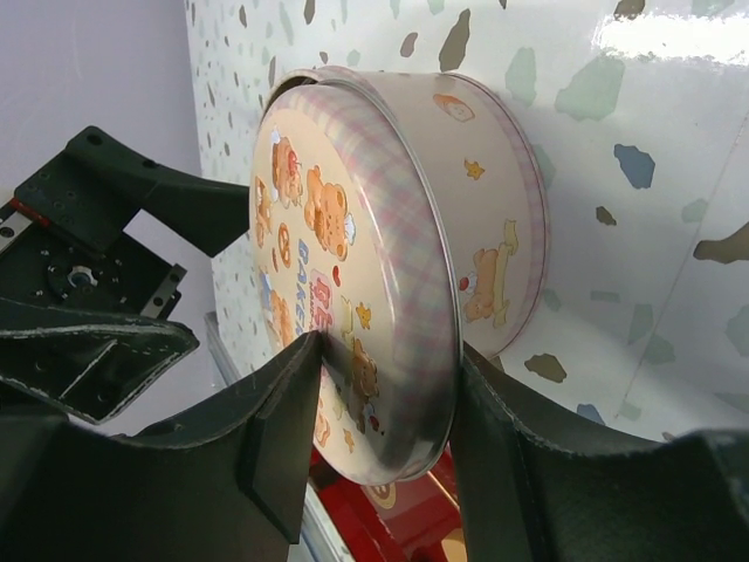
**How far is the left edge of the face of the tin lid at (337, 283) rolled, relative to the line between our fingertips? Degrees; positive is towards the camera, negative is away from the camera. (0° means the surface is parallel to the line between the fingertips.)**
-56

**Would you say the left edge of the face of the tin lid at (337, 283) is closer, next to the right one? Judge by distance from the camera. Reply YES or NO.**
NO

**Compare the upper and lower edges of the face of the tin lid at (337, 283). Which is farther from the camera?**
the lower edge

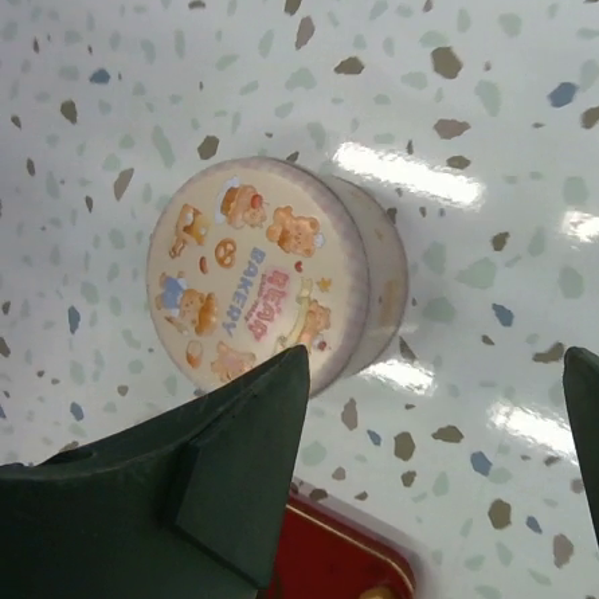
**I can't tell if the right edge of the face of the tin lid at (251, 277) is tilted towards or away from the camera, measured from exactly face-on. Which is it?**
towards the camera

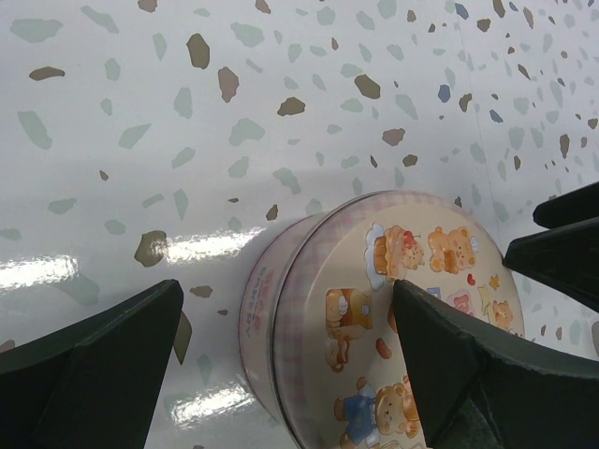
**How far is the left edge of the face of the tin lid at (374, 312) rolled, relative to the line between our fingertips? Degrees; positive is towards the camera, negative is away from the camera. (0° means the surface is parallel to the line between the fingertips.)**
23

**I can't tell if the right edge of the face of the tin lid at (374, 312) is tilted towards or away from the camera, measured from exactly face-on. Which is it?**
away from the camera

